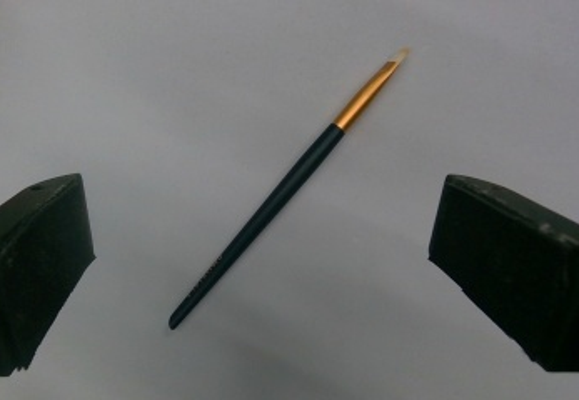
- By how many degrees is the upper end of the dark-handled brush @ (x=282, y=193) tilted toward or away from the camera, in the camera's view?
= Away from the camera by 1°
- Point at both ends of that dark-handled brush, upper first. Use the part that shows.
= (x=404, y=49) and (x=169, y=327)
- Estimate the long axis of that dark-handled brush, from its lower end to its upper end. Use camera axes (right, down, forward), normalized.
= (0.64, -0.77, 0.02)
